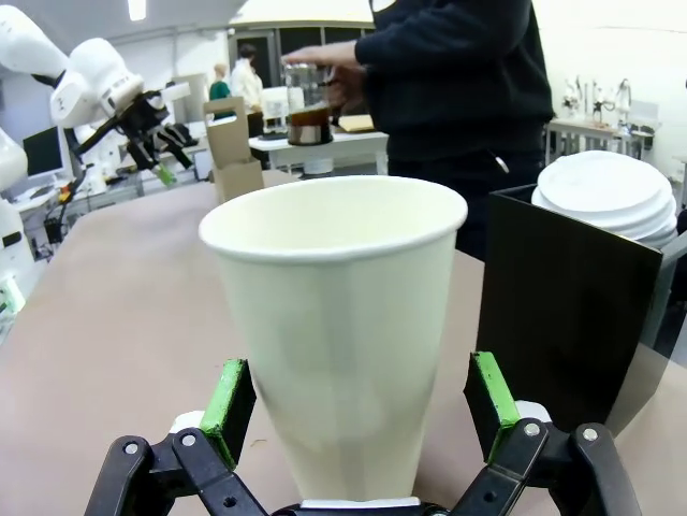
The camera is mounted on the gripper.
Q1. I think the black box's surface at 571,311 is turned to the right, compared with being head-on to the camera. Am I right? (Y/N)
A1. N

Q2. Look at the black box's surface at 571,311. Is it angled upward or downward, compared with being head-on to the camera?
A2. Down

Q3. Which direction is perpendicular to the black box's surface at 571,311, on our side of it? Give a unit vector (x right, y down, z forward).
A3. x=-0.90, y=0.25, z=-0.37

